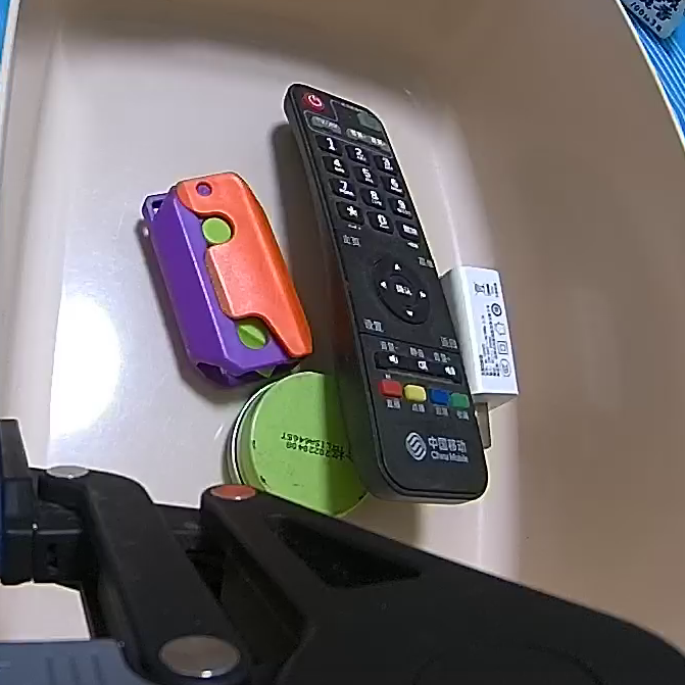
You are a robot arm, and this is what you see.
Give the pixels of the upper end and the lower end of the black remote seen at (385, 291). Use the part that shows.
(326, 74) and (422, 511)
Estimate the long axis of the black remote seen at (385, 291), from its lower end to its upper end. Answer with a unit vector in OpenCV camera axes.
(-0.16, -0.87, 0.47)
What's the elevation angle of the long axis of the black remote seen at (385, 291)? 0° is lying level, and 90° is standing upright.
9°
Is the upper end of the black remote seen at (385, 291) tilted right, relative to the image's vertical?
no
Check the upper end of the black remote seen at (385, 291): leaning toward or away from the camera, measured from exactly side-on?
away
